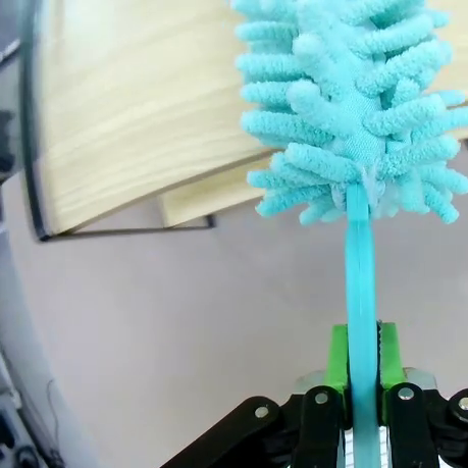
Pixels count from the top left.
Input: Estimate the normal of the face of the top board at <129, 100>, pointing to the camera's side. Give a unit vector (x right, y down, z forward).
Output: x=-0.25, y=0.06, z=-0.97
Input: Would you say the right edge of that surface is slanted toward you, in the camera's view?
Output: yes
